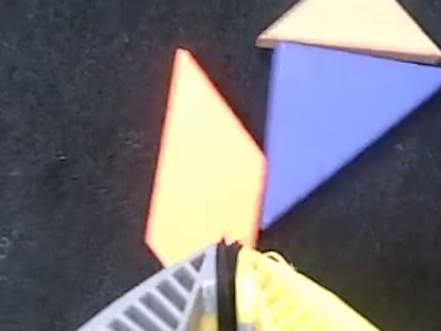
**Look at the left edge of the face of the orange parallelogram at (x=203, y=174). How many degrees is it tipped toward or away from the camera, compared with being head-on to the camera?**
Away by 3 degrees.

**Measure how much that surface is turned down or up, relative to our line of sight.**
Up by 6 degrees.

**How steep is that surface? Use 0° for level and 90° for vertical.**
6 degrees.

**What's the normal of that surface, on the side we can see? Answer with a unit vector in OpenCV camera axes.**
x=-0.02, y=-0.11, z=-0.99

